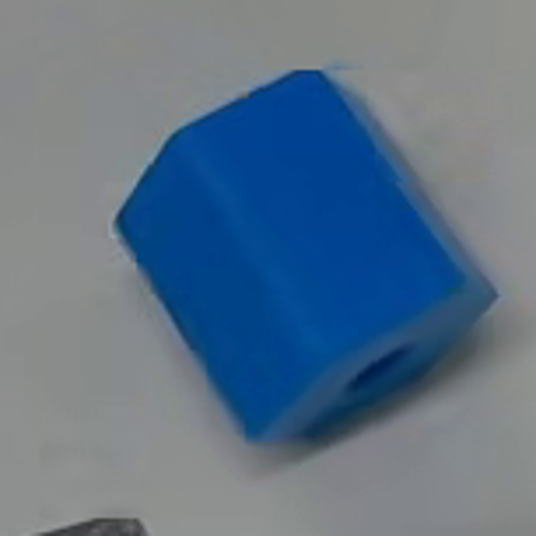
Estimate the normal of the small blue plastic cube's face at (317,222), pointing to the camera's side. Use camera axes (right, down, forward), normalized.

(0.05, -0.38, -0.92)

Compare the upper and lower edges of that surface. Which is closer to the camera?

Lower.

